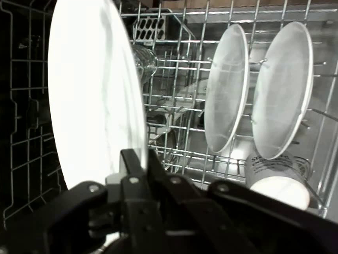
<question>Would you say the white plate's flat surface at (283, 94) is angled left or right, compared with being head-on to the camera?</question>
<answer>left</answer>
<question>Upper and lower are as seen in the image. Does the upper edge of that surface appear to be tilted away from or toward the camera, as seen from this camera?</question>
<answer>away from the camera</answer>
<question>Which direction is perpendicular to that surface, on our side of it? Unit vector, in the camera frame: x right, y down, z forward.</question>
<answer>x=-0.99, y=-0.11, z=-0.06</answer>
